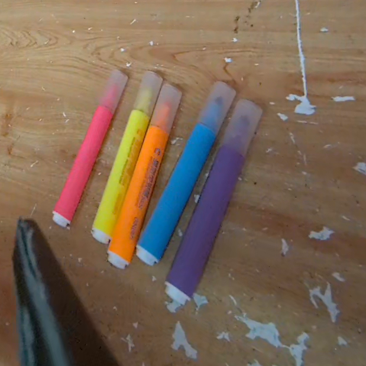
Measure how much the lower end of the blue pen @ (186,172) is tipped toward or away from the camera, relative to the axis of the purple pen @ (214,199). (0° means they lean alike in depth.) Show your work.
Ends: lower (144,262); upper (227,84)
Axis, upper to lower (right, down, forward): (-0.46, 0.86, -0.22)
Other ends: lower (175,301); upper (251,101)
Other axis, upper to lower: (-0.42, 0.88, -0.24)
Result: 1° away from the camera
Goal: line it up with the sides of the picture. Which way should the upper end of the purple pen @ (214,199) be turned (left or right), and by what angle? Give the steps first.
Ends: upper (251,101); lower (175,301)
Result: turn it 21° left
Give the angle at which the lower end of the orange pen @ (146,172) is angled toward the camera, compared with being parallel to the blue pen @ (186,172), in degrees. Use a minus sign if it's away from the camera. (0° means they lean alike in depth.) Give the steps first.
Ends: lower (116,266); upper (173,85)
Axis, upper to lower (right, down, forward): (-0.32, 0.91, -0.27)
Other ends: lower (144,262); upper (227,84)
Other axis, upper to lower: (-0.46, 0.86, -0.22)
Result: 4
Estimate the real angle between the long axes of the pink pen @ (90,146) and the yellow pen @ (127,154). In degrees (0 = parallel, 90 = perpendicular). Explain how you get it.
Ends: upper (121,71); lower (59,225)
Axis, lower to upper (right, down, forward): (0.35, -0.90, 0.25)
Other ends: upper (154,72); lower (99,241)
Other axis, lower to upper: (0.31, -0.91, 0.28)
Result: 3°
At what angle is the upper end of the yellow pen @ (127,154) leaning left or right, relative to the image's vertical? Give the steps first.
Ends: upper (154,72); lower (99,241)
Result: 18° right
